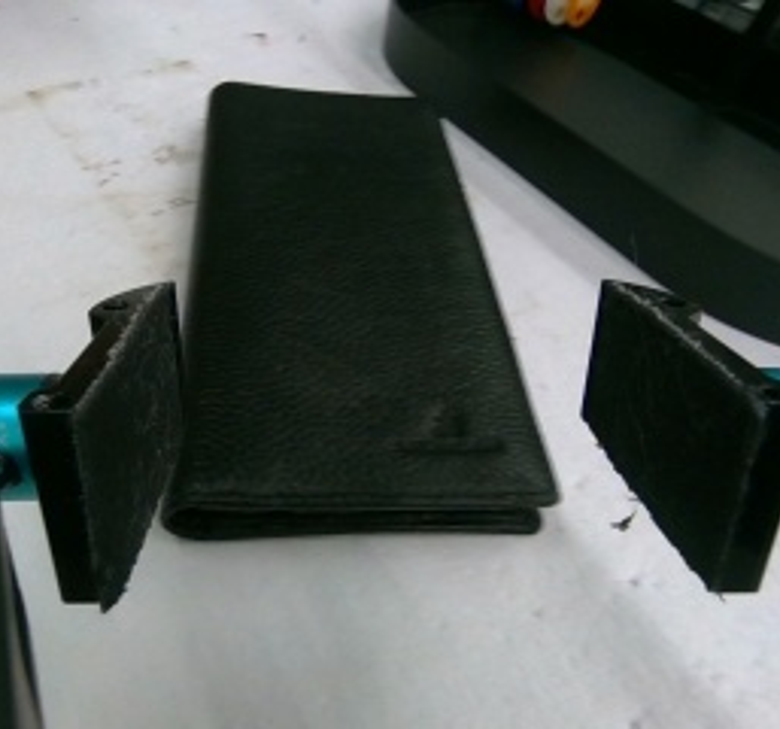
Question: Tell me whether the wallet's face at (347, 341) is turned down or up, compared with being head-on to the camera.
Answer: up

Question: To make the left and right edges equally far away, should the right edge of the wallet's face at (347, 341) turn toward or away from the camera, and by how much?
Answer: turn it toward the camera by 10°

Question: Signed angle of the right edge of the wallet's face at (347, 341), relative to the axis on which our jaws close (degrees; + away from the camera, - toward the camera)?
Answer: 6

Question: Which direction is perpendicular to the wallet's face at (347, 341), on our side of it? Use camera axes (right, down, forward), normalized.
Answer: (0.18, -0.65, -0.74)

